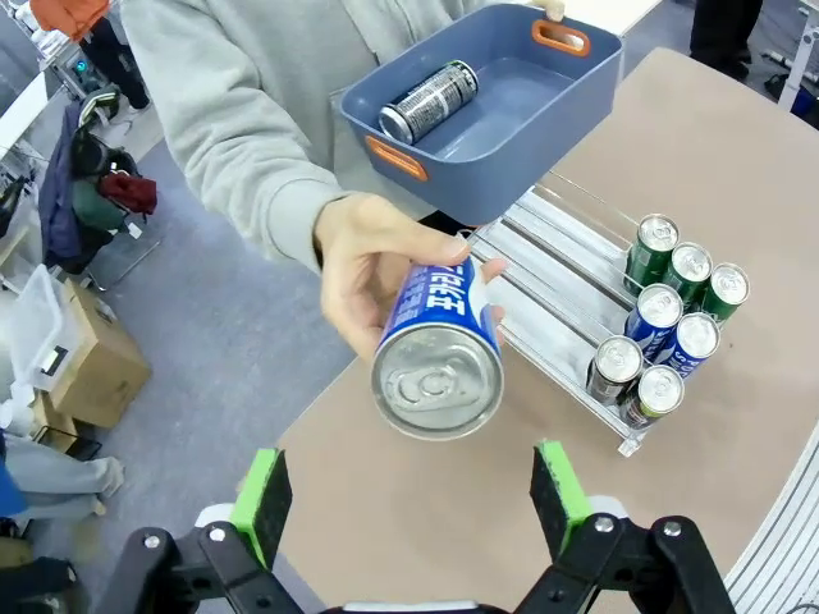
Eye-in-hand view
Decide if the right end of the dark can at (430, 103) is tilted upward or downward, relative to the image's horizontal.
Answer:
Up.
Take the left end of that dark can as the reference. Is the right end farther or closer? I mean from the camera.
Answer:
Farther.
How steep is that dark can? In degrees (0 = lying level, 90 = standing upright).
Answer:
5°.
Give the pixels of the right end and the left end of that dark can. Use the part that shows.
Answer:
(474, 72) and (386, 136)
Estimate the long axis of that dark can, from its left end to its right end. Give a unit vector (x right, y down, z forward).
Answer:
x=0.70, y=-0.68, z=0.22
